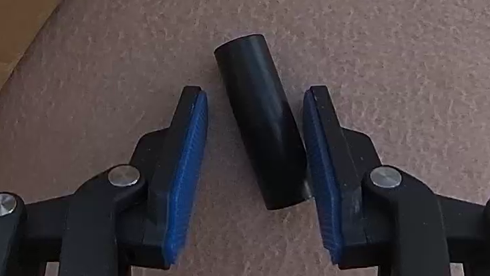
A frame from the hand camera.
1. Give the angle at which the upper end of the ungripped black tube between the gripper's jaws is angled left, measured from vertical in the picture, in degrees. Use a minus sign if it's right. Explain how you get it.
Ends: upper x=236, y=38; lower x=295, y=205
Result: 19
